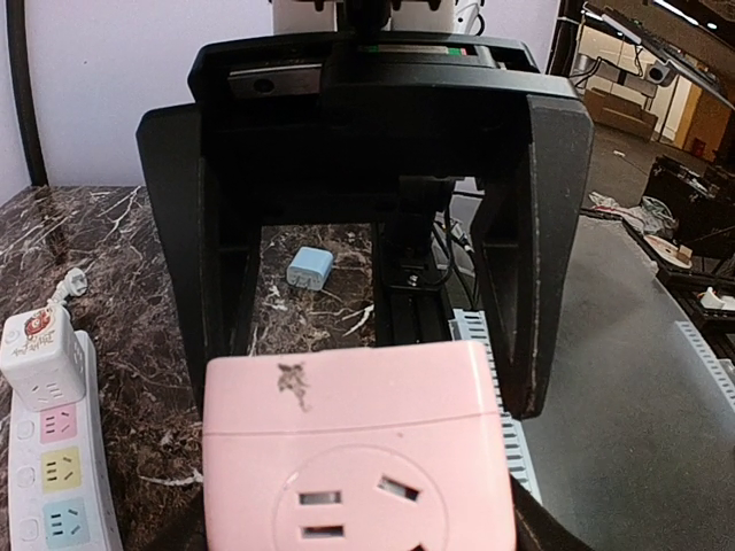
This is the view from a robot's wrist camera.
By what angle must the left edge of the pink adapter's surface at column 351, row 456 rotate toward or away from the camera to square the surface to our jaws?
Turn it 2° away from the camera

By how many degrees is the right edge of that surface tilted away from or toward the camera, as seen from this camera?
0°

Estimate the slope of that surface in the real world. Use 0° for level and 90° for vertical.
26°

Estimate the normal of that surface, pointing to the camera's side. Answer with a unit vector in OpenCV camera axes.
[0.03, -0.49, -0.87]

